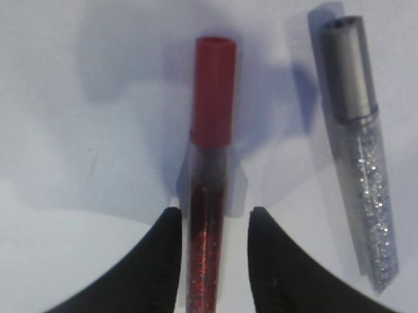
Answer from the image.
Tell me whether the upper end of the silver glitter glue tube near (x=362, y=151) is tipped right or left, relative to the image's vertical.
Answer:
left
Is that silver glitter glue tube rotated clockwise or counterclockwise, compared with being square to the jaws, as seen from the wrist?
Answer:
counterclockwise
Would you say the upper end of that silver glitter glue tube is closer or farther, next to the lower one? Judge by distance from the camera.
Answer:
closer
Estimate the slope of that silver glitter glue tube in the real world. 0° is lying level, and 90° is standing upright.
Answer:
2 degrees
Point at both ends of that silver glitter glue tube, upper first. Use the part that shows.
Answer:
(x=337, y=19) and (x=390, y=294)
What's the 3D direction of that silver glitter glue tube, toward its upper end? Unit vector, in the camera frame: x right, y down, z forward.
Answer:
x=-0.37, y=-0.79, z=-0.48
